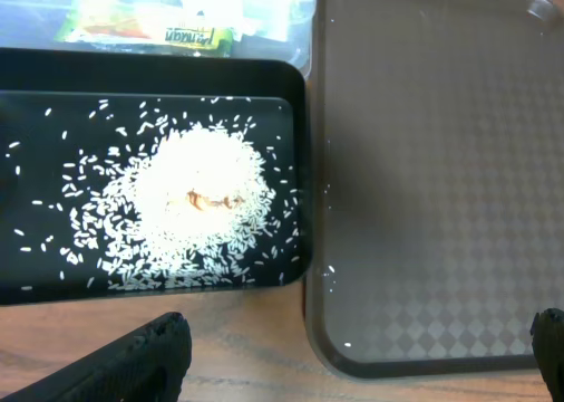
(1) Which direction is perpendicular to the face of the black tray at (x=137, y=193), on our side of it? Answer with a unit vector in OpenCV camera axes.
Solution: (-0.02, -0.31, -0.95)
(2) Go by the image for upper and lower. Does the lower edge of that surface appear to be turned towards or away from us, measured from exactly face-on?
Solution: towards
